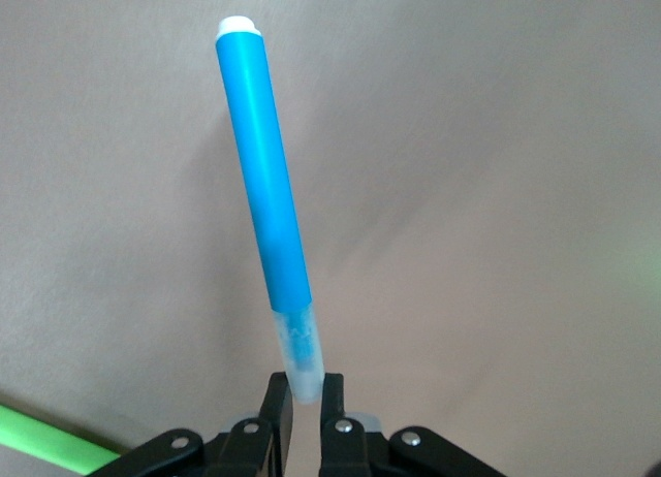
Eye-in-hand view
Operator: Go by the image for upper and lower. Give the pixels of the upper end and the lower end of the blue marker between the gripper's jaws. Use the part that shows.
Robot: column 235, row 16 and column 309, row 402
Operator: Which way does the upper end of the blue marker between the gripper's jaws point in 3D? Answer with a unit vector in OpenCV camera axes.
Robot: [-0.15, -0.95, -0.26]
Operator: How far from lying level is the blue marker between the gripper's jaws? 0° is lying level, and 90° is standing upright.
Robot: 1 degree
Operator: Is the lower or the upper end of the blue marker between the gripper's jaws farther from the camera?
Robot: lower
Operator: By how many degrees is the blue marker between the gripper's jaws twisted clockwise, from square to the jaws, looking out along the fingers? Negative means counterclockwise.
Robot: -8
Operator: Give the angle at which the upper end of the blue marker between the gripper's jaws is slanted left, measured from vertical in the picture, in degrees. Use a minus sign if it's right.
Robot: 11
